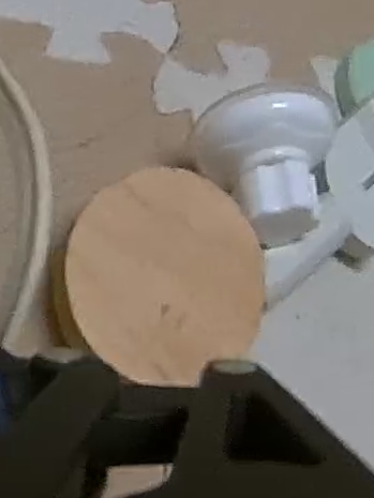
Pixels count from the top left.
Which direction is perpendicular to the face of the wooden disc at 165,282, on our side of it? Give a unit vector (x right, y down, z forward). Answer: (0.41, -0.26, -0.87)
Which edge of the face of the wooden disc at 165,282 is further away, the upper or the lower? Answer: the upper edge
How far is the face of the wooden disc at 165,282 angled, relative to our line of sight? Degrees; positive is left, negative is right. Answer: -24
